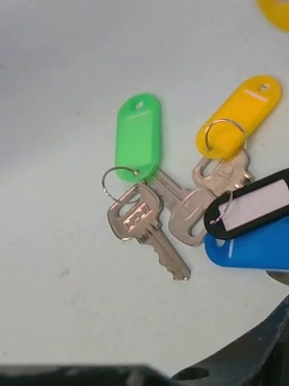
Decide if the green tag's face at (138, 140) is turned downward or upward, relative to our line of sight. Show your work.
Normal (right, down, forward): (-0.56, -0.42, -0.72)
Result: Up

